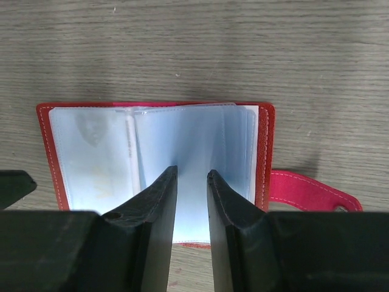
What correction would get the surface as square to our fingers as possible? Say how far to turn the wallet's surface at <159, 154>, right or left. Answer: Turn it right by 14 degrees.
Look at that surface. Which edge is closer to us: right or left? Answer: Right.
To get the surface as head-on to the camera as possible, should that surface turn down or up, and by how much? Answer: Turn it up by 19 degrees.
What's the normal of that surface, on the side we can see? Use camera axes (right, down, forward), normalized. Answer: x=-0.20, y=0.27, z=-0.94
